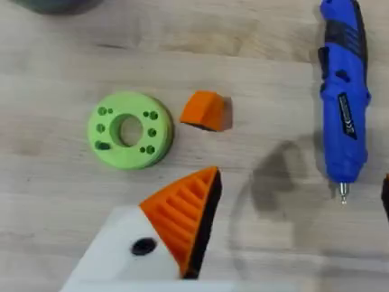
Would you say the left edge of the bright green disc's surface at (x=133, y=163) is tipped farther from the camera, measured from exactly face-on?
Yes
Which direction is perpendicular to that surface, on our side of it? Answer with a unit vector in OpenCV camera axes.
[-0.29, -0.04, -0.95]
